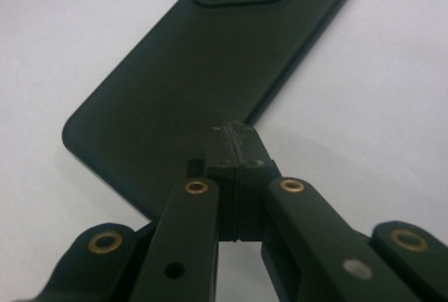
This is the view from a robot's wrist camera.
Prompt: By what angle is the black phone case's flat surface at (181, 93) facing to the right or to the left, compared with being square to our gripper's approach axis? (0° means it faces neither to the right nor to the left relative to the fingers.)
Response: to the left by 13 degrees

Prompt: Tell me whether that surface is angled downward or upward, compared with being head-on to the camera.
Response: upward

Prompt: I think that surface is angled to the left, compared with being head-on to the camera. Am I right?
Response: yes

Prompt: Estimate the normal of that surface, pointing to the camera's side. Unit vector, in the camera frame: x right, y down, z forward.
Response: [-0.12, -0.35, -0.93]

